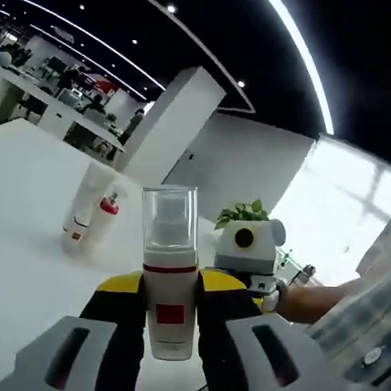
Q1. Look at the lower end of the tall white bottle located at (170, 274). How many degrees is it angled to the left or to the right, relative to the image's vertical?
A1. 0 degrees

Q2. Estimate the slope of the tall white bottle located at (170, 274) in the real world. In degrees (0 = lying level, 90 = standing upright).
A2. 52 degrees

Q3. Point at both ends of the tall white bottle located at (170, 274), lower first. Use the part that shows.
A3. (170, 359) and (170, 186)

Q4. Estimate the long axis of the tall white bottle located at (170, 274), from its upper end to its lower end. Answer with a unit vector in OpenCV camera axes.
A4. x=0.02, y=1.00, z=-0.06

